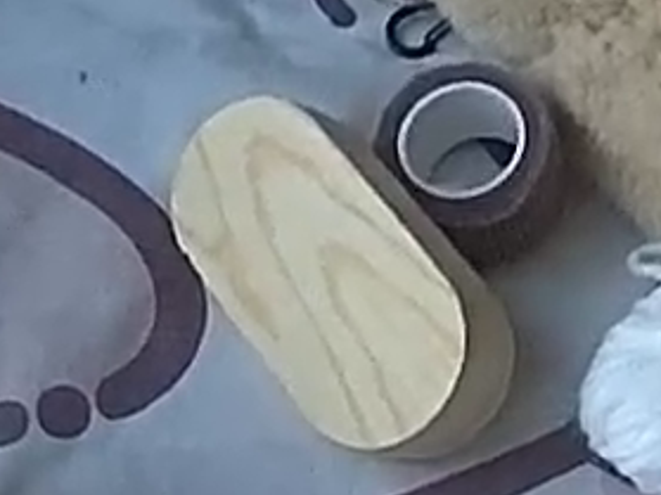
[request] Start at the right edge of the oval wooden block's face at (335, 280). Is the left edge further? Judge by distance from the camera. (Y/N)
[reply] Y
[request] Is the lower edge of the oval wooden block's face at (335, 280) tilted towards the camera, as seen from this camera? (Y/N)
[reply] Y
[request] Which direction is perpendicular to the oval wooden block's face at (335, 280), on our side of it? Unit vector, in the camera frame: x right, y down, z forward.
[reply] x=-0.51, y=-0.18, z=-0.84
